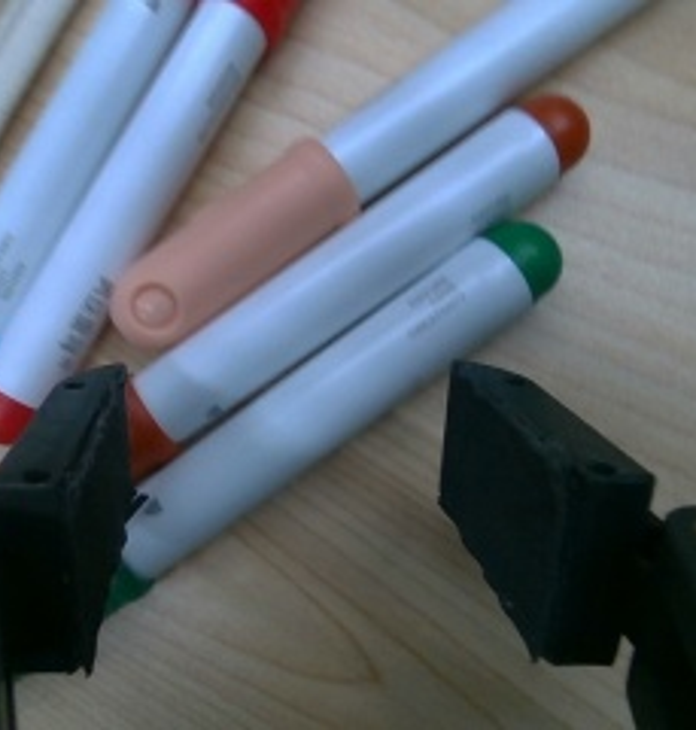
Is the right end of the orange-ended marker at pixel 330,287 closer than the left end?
No.

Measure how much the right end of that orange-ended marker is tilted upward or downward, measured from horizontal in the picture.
35° up.

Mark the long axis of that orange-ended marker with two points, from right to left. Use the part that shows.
582,110 and 112,441

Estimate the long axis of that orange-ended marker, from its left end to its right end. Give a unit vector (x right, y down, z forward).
[0.81, -0.58, 0.11]

